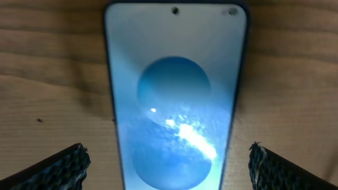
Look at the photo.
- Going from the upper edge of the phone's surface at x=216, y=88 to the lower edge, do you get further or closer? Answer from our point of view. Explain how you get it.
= Normal (right, down, forward): x=-0.02, y=0.34, z=-0.94
Result: further
